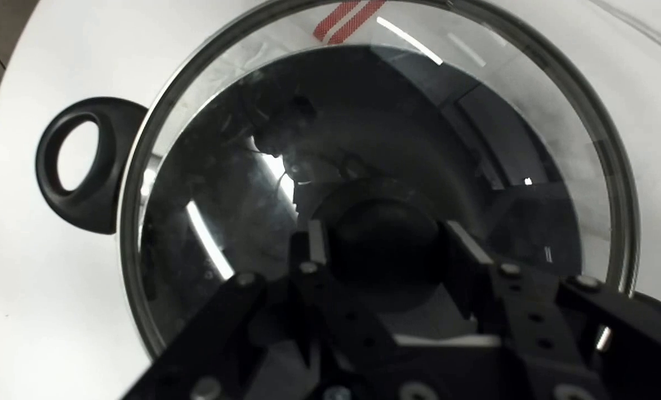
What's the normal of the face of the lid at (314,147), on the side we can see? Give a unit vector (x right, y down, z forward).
[0.01, -0.01, -1.00]
